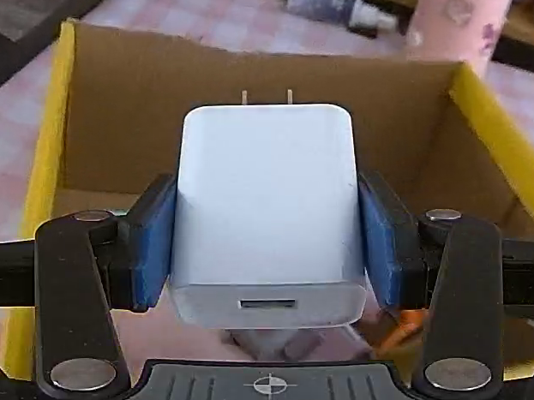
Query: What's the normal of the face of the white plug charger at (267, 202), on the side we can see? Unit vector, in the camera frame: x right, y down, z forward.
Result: (-0.05, -0.48, -0.87)
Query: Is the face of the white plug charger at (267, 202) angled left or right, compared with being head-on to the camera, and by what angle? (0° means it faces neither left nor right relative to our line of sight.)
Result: Left by 3°
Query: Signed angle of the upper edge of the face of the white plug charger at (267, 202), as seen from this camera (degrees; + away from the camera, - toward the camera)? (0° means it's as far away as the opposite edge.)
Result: 29
